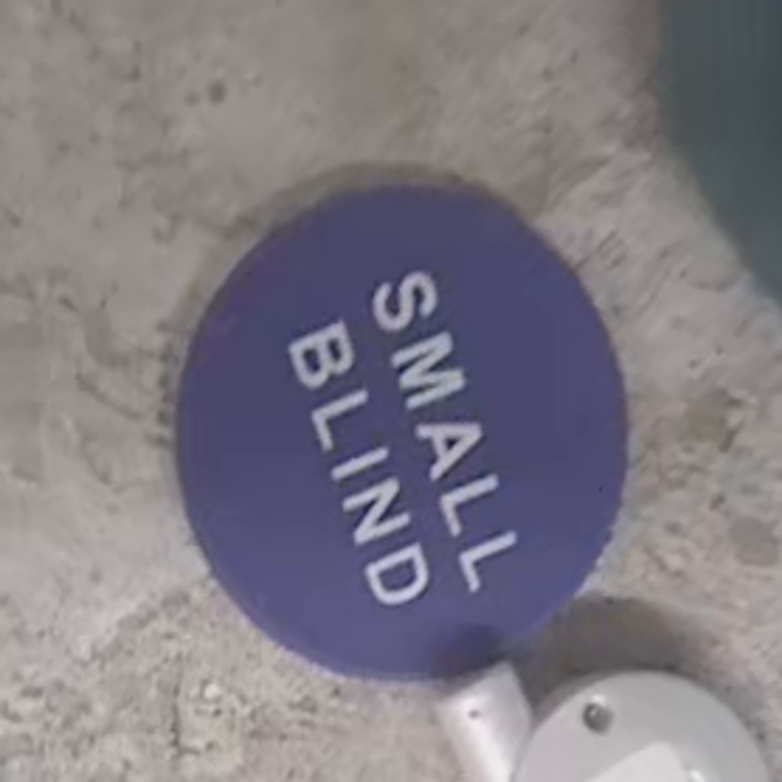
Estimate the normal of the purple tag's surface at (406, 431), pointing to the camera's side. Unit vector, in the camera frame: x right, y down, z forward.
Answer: [0.14, -0.05, -0.99]
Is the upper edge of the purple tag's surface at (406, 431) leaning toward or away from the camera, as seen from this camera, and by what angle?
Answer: 2° away from the camera
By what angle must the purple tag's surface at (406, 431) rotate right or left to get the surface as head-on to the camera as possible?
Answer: Turn it 8° left
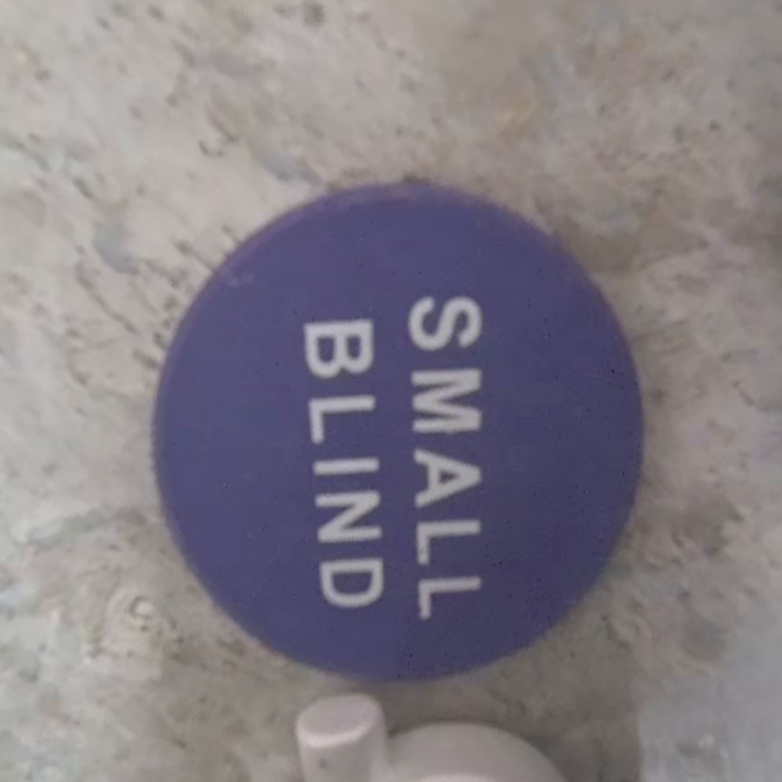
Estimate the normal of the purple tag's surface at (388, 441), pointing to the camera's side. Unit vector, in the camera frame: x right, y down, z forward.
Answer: [0.00, 0.27, -0.96]
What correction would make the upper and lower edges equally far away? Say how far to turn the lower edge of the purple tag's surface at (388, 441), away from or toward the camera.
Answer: Turn it 19° toward the camera
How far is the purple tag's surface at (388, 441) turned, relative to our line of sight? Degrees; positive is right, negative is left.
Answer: 0
